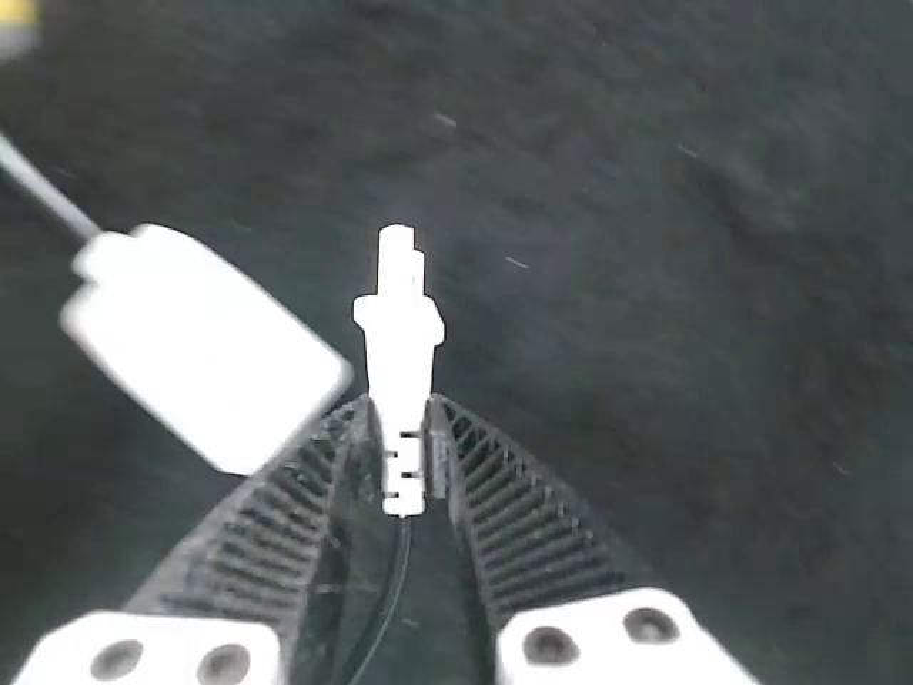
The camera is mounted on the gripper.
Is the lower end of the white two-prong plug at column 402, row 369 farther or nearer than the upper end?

farther

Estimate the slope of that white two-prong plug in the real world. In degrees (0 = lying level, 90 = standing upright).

21°

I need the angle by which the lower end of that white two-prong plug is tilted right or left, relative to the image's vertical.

0°

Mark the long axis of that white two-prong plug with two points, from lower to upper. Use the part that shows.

column 402, row 517 and column 402, row 224

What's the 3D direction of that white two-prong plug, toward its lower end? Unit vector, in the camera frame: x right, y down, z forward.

[-0.03, 0.93, 0.36]

